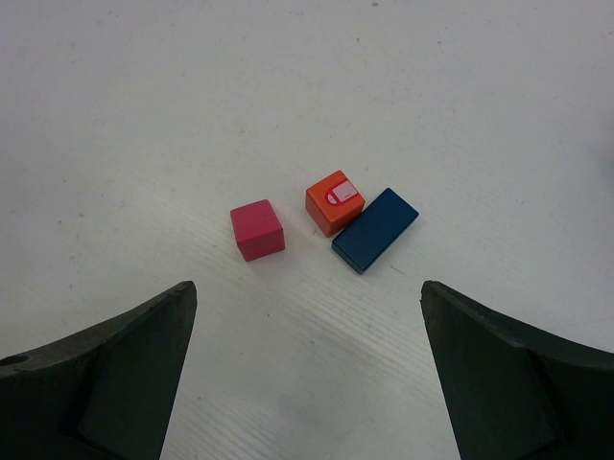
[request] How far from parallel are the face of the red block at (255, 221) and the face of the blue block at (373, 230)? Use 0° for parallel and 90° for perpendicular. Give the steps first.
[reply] Normal (right, down, forward): (-0.23, -0.85, -0.47)
Other normal: (0.02, -0.35, -0.94)
Result: 43 degrees
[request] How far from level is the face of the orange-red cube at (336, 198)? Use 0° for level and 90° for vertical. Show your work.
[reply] Normal (right, down, forward): (0.02, -0.35, -0.94)
Up: (0.00, -0.35, -0.94)
Result: 1 degree
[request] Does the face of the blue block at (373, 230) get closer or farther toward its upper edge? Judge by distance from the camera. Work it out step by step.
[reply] Normal (right, down, forward): (0.02, -0.35, -0.94)
Result: farther
